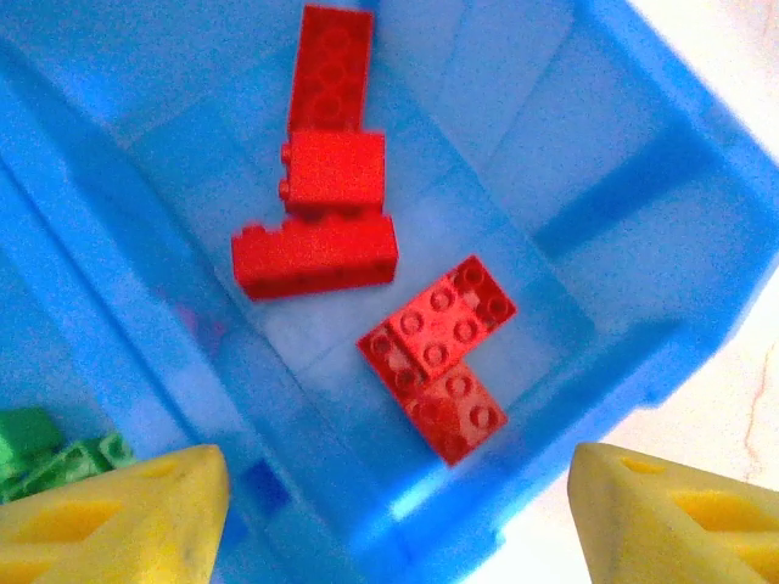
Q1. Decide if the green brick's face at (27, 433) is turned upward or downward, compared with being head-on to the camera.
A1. Up

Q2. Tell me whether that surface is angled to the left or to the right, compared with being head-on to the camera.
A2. Right

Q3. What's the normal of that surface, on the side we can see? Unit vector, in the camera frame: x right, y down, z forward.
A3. x=0.79, y=-0.59, z=0.15

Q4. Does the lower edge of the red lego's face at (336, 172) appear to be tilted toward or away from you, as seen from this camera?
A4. Toward

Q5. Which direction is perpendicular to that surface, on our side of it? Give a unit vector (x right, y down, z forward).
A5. x=0.06, y=-0.15, z=-0.99

